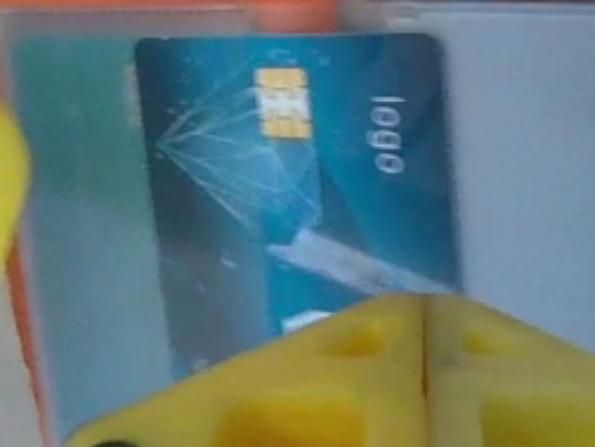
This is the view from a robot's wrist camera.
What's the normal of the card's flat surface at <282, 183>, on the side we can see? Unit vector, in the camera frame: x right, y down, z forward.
[-0.61, 0.32, -0.73]
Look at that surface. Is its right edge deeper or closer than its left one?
closer
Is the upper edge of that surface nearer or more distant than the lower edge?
nearer
